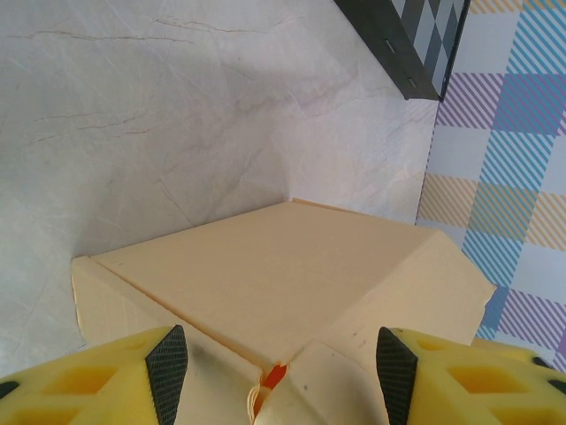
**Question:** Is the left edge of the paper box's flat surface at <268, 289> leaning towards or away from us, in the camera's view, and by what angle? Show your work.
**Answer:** Normal (right, down, forward): (0.04, -0.95, -0.30)
Result: 3° towards

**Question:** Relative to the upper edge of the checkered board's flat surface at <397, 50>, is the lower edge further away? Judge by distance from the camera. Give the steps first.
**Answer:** Normal (right, down, forward): (-0.24, 0.97, 0.08)
Result: Yes

